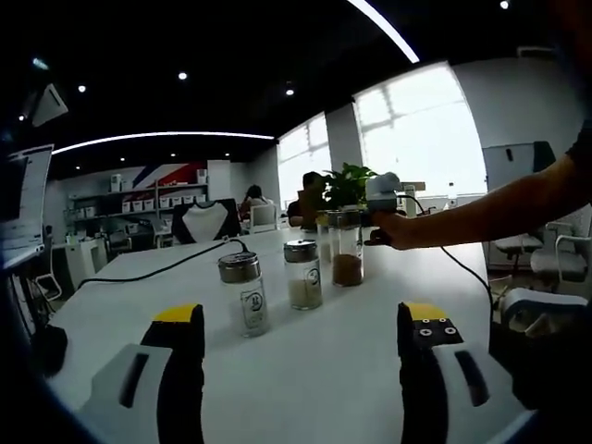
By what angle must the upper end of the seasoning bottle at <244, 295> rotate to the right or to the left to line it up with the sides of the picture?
turn it to the right by 10°
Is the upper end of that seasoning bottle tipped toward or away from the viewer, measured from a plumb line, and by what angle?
away from the viewer by 3°
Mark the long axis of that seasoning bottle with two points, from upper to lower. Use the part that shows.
<238, 253> and <253, 336>
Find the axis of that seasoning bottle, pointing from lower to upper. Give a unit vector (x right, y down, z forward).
x=-0.09, y=-1.00, z=-0.02
